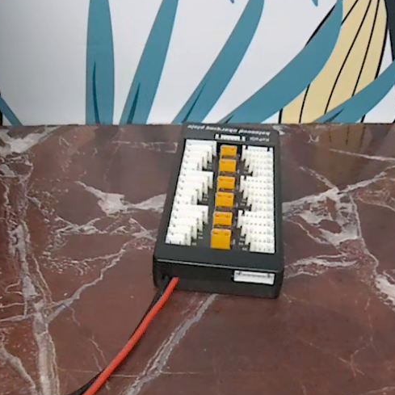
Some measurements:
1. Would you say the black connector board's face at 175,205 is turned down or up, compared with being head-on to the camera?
Up
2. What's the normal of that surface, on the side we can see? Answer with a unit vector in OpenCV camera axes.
[0.03, -0.84, -0.55]
